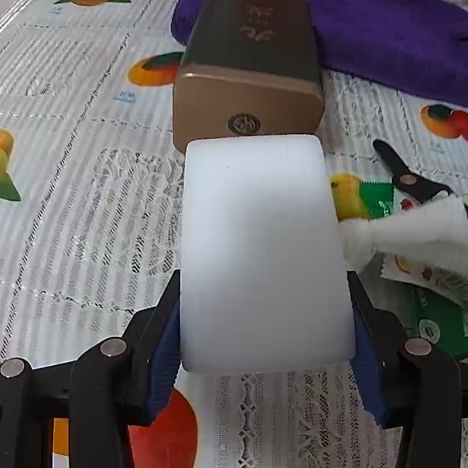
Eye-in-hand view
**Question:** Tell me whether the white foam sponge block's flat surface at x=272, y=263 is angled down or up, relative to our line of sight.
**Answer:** up

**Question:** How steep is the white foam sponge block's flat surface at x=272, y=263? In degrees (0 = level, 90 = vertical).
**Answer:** 5°

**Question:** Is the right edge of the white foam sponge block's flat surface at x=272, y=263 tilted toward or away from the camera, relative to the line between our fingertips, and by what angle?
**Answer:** 7° away

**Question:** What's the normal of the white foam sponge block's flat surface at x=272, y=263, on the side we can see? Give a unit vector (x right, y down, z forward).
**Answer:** (0.07, -0.38, -0.92)

